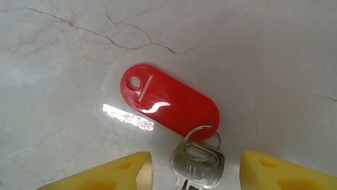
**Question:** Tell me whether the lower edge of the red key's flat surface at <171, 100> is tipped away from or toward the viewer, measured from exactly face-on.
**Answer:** Away.

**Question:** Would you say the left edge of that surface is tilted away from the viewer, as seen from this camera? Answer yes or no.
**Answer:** Yes.

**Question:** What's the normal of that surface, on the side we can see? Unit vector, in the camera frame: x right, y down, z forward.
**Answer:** [-0.21, 0.17, -0.96]

